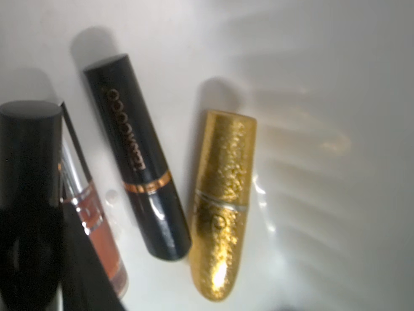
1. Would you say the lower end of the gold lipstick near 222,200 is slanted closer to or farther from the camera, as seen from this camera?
farther
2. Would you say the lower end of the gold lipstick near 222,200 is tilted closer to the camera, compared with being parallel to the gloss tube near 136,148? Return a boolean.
true
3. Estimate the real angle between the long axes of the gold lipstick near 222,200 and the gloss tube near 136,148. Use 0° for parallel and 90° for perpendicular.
26°
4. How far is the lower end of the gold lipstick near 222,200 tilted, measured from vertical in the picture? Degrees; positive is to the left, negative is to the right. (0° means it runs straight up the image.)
6
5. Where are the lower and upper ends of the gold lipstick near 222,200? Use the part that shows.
211,300 and 231,112
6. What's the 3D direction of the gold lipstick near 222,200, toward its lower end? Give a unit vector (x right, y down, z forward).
(-0.16, 0.96, 0.22)
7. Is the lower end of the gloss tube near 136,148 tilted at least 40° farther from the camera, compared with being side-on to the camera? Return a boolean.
false
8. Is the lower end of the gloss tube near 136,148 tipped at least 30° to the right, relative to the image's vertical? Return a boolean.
false
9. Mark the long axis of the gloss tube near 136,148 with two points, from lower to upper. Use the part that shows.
173,260 and 106,58
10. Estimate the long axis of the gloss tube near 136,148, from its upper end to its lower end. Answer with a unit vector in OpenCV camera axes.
(0.20, 0.86, 0.47)
